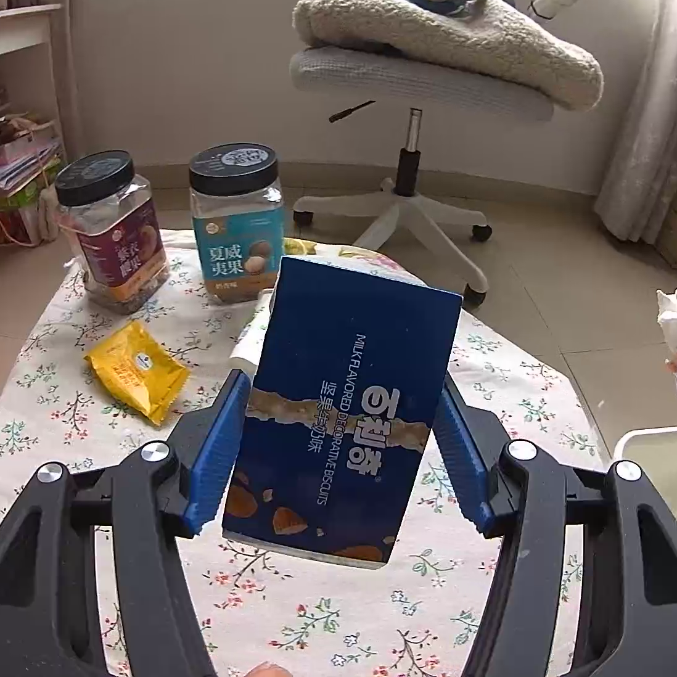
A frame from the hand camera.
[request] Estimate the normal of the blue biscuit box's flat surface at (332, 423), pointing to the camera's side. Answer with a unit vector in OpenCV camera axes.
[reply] x=0.03, y=0.01, z=-1.00
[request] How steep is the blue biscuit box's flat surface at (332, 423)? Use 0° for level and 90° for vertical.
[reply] 43 degrees.
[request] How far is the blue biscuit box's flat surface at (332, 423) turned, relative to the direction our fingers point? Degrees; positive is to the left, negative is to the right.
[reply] -1
